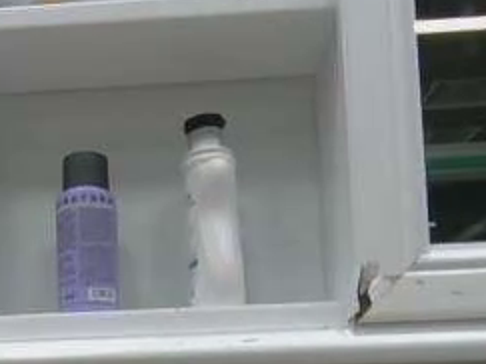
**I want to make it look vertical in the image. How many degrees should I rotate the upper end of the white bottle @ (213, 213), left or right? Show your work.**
Ends: upper (205, 114); lower (220, 307)
Result: Turn it right by 4°.

